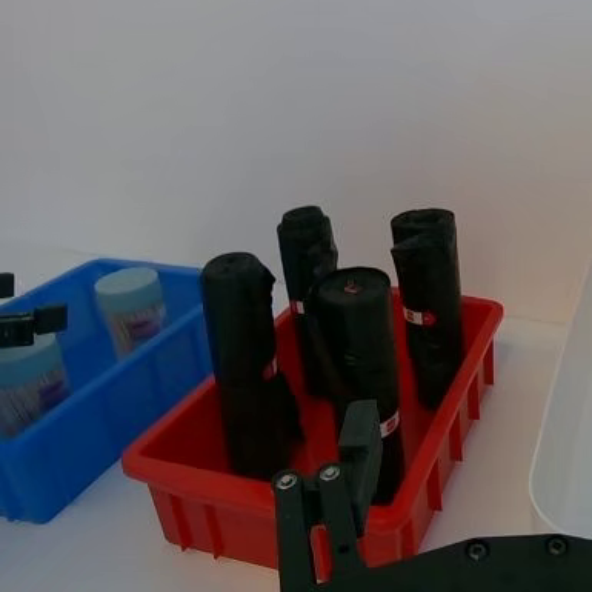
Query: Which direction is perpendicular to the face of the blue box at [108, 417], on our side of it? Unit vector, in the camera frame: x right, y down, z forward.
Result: x=0.86, y=0.19, z=-0.47
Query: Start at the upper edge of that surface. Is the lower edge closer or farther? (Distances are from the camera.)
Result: farther
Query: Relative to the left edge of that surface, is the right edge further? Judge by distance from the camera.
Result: yes
